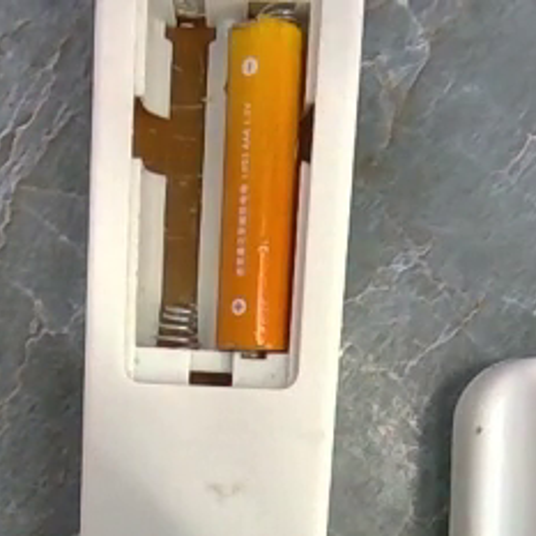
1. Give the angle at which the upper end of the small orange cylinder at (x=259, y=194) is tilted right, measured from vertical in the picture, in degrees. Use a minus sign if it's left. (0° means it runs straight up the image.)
3
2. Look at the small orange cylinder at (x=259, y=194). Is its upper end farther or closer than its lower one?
Farther.
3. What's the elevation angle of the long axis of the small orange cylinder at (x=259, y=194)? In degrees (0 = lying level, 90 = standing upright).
1°.
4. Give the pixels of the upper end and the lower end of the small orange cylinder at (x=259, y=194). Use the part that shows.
(x=268, y=16) and (x=251, y=351)
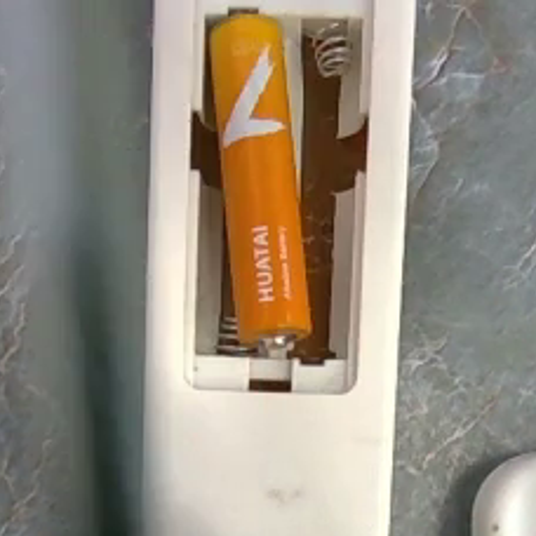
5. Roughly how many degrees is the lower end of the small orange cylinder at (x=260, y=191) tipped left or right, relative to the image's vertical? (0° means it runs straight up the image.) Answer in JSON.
{"direction": "right", "degrees": 6}
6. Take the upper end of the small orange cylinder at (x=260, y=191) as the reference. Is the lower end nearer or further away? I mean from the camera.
Nearer.
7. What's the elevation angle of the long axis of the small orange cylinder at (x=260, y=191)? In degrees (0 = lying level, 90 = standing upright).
4°.
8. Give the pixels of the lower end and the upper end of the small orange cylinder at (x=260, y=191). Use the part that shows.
(x=276, y=348) and (x=241, y=15)
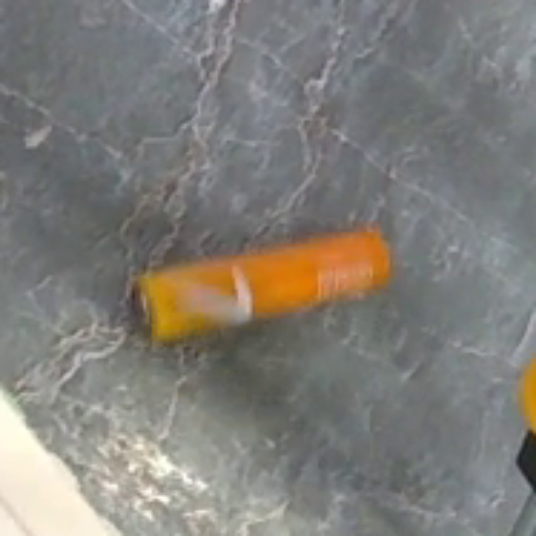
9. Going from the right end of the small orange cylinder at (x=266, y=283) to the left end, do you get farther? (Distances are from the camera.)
No.
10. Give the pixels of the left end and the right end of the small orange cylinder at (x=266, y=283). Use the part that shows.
(x=141, y=309) and (x=389, y=257)
